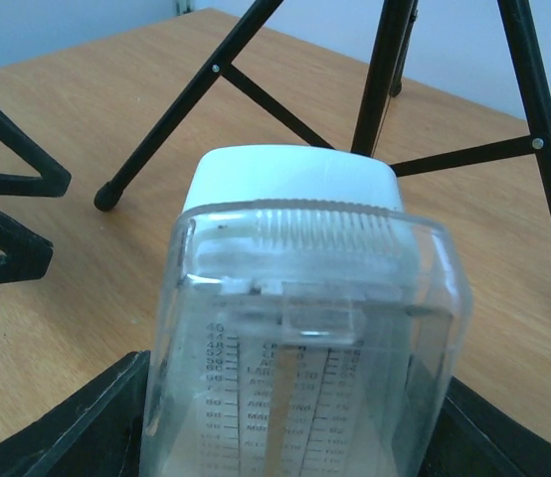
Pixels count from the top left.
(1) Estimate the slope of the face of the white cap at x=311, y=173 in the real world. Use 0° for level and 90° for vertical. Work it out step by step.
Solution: Normal (right, down, forward): [0.06, -0.60, -0.80]
Up: [0.06, -0.68, -0.73]
Result: 6°
